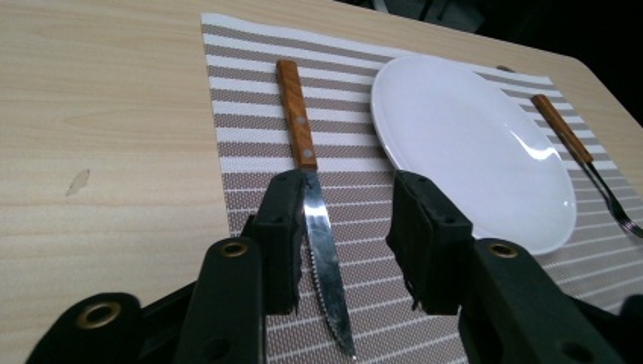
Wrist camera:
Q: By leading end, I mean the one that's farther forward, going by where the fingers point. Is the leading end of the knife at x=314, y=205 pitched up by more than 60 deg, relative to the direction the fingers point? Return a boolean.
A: False
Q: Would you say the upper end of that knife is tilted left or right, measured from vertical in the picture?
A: Left.
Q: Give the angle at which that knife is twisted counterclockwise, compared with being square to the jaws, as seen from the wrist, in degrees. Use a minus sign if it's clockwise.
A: 15
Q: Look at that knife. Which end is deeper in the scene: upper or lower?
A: The upper end.
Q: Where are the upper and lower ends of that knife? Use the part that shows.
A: x=286, y=58 and x=344, y=360
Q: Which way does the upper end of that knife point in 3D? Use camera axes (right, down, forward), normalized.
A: x=-0.18, y=-0.87, z=0.45
